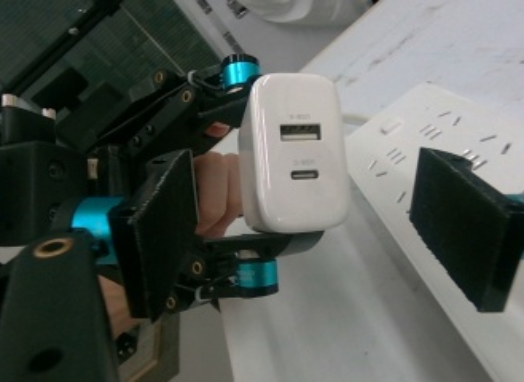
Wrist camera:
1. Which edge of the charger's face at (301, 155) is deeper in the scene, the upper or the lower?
Upper.
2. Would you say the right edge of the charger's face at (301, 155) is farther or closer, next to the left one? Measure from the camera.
Farther.
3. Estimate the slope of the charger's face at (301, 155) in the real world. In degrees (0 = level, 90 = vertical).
64 degrees.
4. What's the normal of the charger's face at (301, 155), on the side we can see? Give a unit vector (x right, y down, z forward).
(0.12, -0.14, -0.98)
